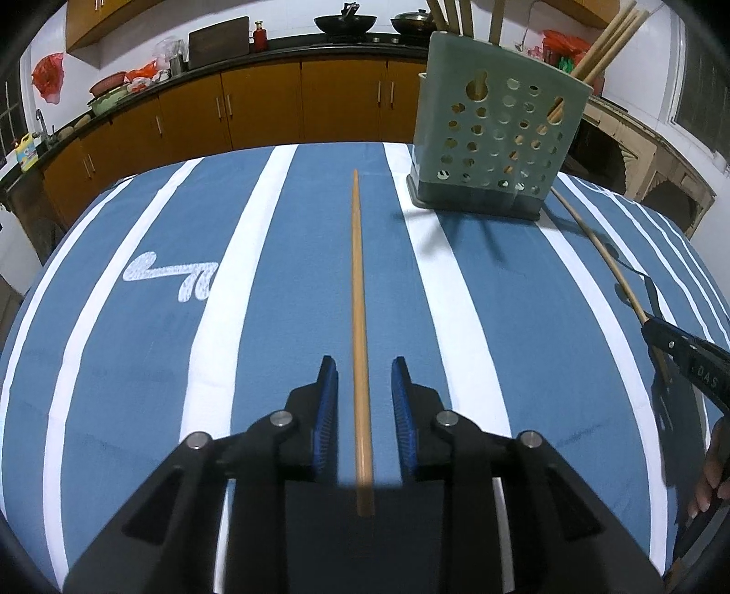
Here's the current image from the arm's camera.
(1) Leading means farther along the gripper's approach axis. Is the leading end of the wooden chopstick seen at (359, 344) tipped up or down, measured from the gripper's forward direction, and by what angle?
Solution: up by 36 degrees
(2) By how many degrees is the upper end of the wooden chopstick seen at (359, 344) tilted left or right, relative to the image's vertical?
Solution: left by 2 degrees
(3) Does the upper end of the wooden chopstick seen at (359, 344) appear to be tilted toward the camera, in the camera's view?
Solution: no
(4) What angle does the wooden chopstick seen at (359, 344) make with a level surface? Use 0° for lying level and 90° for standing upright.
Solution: 0 degrees
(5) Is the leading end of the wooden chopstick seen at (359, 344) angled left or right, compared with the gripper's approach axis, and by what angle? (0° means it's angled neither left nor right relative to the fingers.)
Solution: left by 2 degrees
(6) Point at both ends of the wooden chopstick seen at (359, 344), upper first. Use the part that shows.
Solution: (354, 170) and (366, 517)
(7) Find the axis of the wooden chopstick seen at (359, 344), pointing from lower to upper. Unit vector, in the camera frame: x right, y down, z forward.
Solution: (-0.04, -0.78, 0.62)
